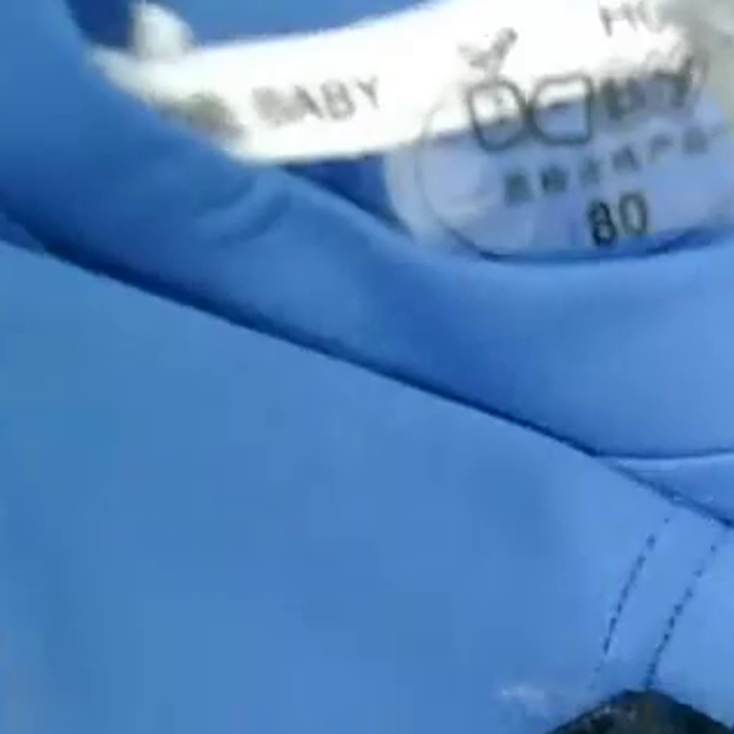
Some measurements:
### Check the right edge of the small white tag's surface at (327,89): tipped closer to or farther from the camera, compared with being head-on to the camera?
closer to the camera

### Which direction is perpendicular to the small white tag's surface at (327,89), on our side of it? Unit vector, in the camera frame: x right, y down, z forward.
[-0.24, 0.30, -0.92]

